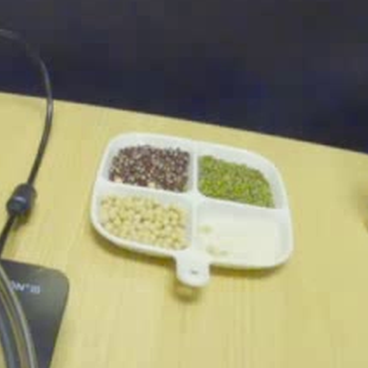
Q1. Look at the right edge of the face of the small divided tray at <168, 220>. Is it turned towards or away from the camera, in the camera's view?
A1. away from the camera

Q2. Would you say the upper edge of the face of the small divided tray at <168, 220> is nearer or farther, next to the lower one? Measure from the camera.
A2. farther

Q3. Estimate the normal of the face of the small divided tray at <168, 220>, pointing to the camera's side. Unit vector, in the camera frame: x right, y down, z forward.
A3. [0.23, -0.77, -0.60]

